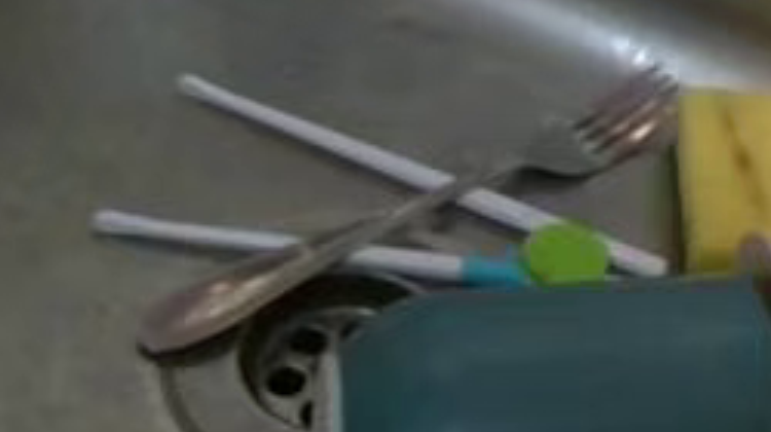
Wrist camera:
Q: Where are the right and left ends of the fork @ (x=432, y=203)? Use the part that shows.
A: (x=681, y=95) and (x=133, y=333)
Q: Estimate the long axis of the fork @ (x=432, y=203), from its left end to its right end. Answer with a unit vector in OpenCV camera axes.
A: [0.84, -0.36, 0.41]
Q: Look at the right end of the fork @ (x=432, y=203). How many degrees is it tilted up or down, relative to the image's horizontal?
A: 23 deg up
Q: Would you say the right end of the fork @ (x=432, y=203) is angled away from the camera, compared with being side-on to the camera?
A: Yes
